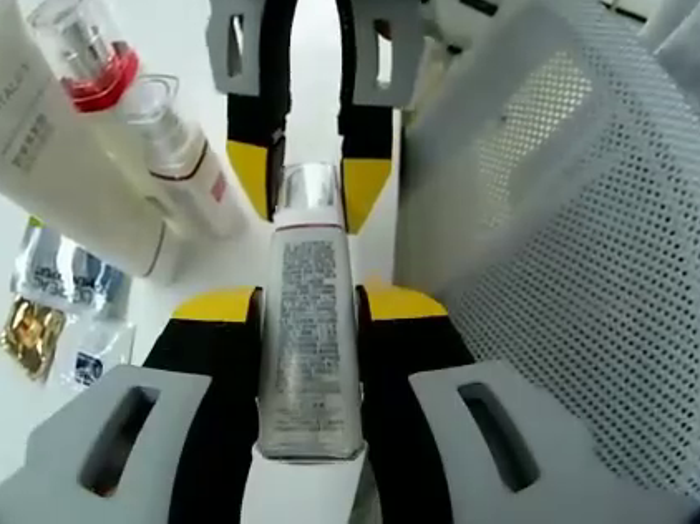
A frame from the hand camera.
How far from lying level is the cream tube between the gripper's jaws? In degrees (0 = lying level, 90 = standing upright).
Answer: 20 deg
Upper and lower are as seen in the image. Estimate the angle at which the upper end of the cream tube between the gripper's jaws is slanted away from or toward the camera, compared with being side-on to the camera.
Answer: Away by 37 deg
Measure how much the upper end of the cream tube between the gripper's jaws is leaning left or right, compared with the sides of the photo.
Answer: Right by 1 deg
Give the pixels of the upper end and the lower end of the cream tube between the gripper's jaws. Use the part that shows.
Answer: (313, 163) and (307, 461)
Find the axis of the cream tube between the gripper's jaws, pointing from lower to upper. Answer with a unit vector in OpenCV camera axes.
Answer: (-0.07, -0.78, 0.62)
